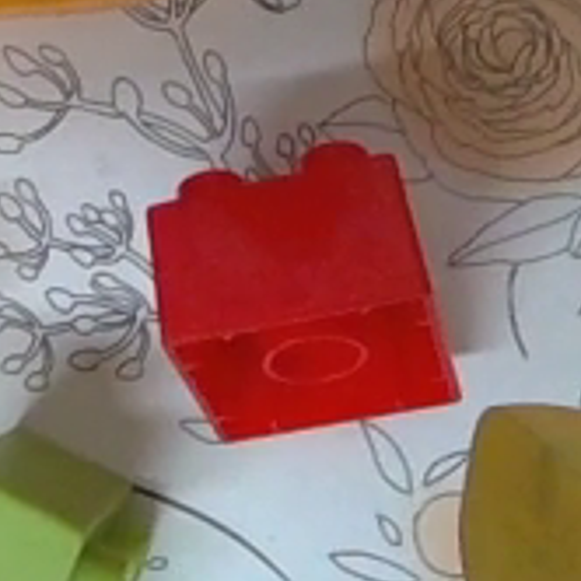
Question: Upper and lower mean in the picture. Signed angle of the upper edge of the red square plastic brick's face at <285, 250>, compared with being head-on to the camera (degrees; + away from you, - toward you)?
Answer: 26

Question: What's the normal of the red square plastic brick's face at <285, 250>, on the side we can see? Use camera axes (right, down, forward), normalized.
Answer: [-0.15, -0.41, -0.90]

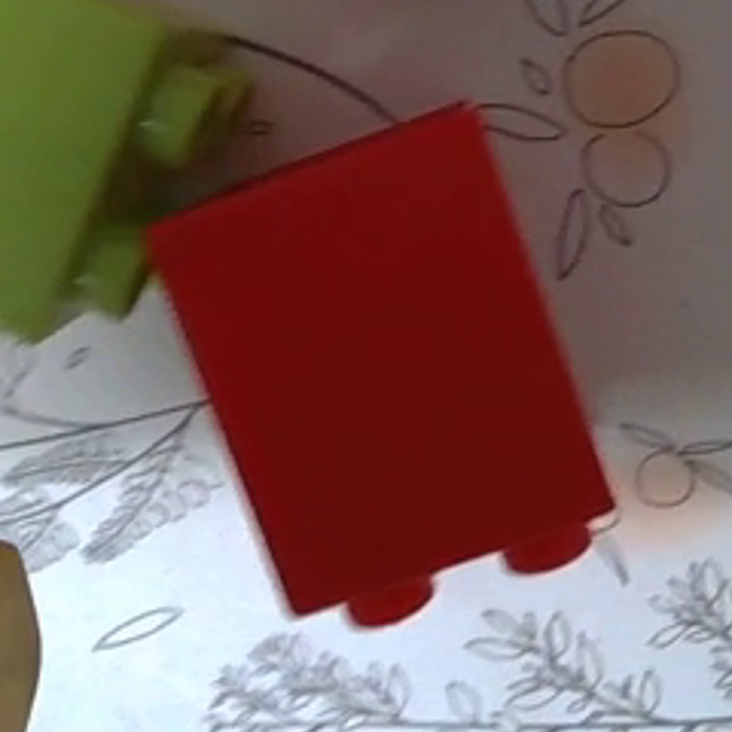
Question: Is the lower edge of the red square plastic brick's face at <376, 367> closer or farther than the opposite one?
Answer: farther

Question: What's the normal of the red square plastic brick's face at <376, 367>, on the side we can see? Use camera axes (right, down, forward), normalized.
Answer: [-0.05, 0.22, -0.97]

